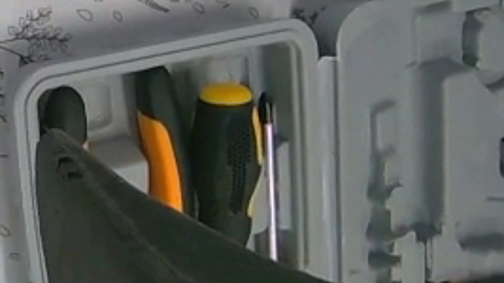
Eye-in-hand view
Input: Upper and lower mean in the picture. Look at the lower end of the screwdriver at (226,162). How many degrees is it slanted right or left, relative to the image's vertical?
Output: 1 degree left
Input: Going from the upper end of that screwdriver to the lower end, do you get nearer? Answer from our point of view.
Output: no
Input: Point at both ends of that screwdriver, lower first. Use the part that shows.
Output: (224,243) and (228,83)
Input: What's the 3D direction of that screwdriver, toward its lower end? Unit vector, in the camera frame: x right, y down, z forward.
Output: [-0.05, 0.91, 0.41]
